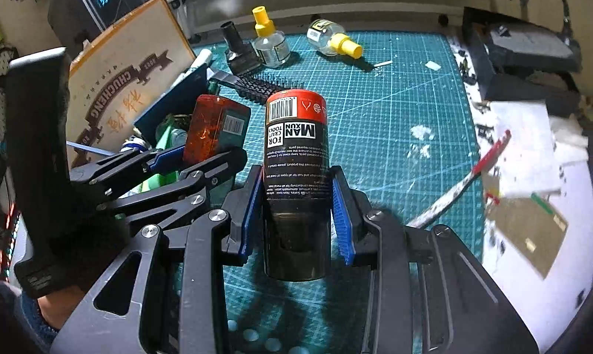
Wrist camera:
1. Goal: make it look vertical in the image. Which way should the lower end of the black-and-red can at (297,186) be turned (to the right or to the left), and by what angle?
turn it 2 deg to the left
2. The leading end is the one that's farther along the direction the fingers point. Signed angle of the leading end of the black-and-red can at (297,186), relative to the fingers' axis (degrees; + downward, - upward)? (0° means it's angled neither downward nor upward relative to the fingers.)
-56
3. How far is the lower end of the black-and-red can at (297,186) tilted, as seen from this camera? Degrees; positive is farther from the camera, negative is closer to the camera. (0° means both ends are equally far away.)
-2
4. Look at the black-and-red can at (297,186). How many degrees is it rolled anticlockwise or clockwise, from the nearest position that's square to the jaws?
3 deg anticlockwise
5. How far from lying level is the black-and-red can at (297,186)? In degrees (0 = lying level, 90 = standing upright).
24 deg
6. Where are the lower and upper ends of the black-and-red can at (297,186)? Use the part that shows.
(301,281) and (293,89)
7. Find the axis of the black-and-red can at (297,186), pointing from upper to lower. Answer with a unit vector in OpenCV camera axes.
(0.04, 1.00, -0.07)
